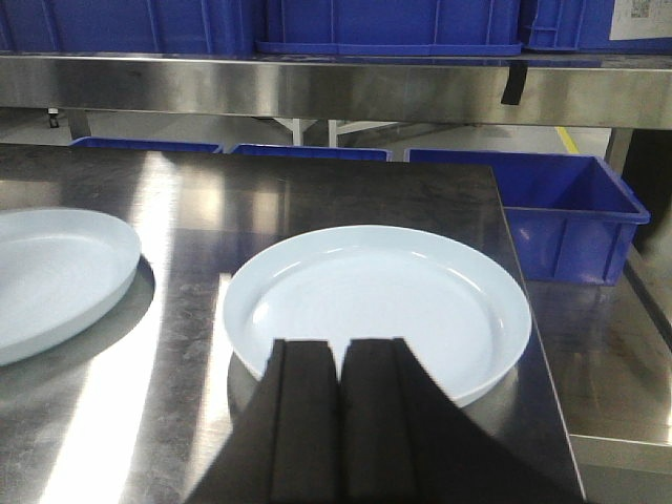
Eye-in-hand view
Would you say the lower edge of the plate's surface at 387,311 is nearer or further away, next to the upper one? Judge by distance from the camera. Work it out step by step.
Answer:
Normal (right, down, forward): x=-0.01, y=-0.85, z=-0.52
Result: nearer
